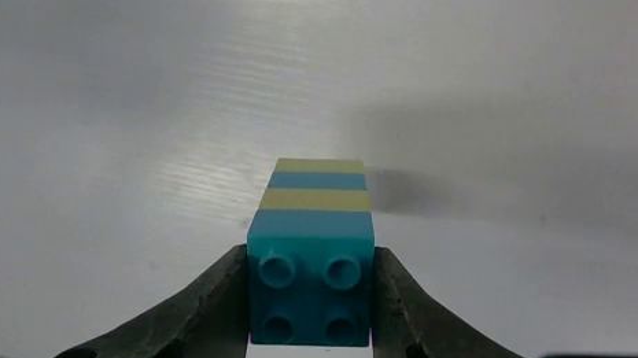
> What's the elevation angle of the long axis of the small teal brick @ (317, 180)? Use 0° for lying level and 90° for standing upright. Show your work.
Ends: right (365, 182); left (268, 179)
Axis, left to right (right, down, forward): [1.00, 0.03, -0.04]
Up: [-0.17, 0.18, -0.97]
Result: 8°
